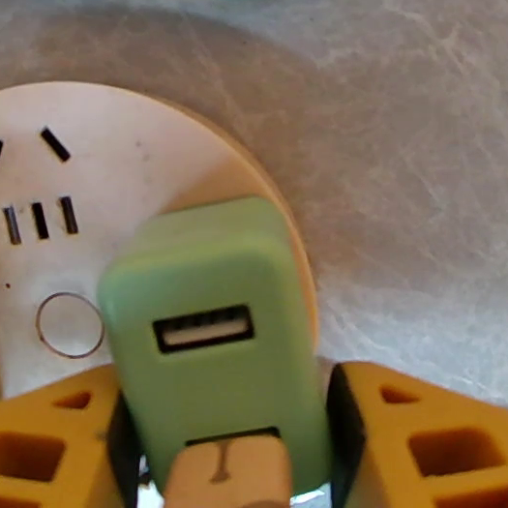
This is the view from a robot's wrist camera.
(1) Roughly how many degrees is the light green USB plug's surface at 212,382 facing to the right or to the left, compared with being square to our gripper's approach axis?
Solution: 0°
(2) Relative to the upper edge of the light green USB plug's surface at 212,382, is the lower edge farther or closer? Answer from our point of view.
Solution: farther
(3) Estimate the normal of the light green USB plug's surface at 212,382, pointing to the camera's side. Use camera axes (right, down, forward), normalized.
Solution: (0.05, 0.18, -0.98)
